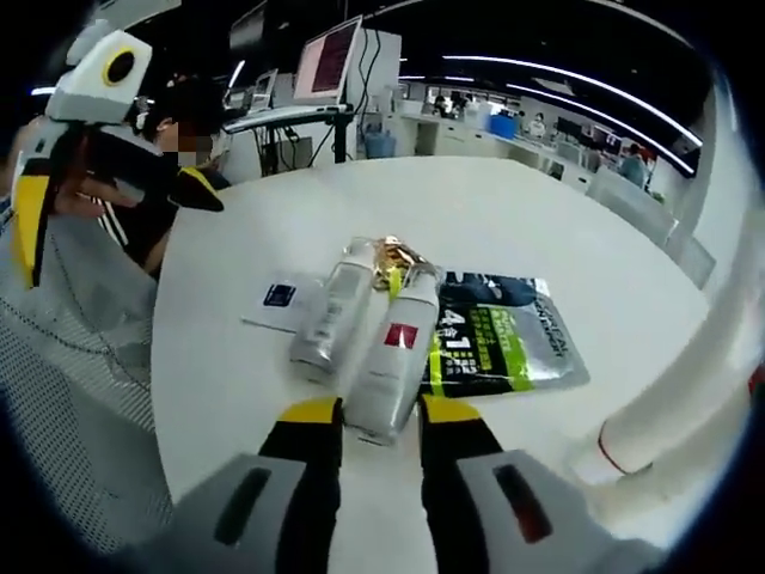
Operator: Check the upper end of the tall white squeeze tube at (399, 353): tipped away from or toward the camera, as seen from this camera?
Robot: away from the camera
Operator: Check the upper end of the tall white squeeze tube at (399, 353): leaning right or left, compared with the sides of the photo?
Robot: right
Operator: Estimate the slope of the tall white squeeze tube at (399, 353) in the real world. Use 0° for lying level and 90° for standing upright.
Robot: 1 deg
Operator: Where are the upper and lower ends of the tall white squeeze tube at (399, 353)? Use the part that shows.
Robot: (428, 264) and (366, 440)
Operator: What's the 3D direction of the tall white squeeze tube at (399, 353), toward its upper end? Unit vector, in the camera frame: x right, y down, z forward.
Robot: (0.31, -0.62, 0.72)
